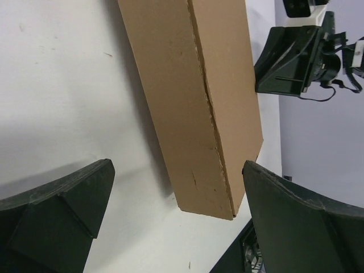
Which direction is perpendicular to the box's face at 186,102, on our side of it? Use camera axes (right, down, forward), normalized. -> x=-0.45, y=0.40, z=-0.80
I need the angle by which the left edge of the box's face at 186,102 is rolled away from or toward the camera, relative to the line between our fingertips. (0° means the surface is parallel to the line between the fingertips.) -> 25° away
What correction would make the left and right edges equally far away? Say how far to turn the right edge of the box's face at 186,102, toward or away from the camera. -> Turn it 27° away from the camera
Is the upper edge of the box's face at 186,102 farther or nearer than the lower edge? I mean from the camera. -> Nearer
